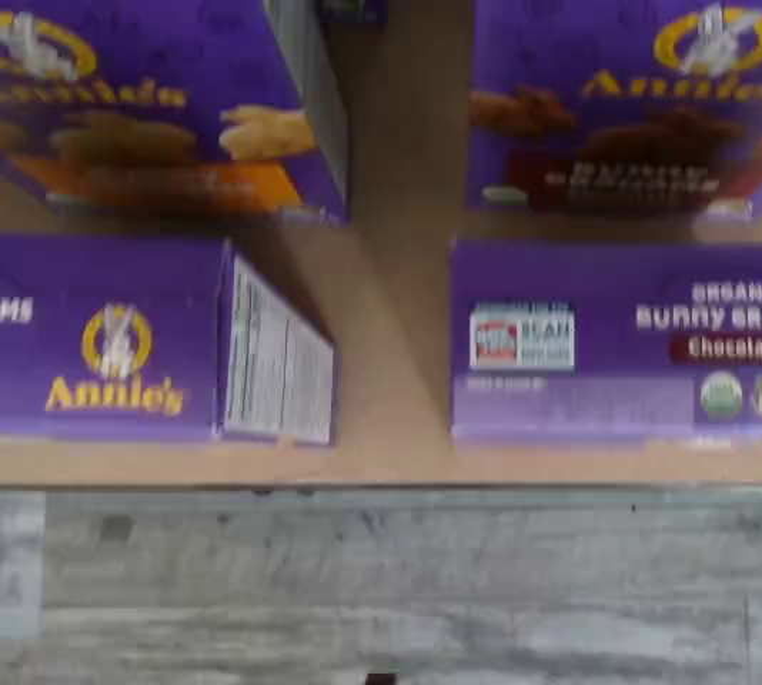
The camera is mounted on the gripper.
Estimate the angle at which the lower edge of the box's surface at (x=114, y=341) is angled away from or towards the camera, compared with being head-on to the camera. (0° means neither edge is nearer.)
towards by 10 degrees
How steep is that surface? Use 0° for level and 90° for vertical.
1 degree
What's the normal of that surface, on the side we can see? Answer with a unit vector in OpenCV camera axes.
[-0.07, -0.16, -0.99]
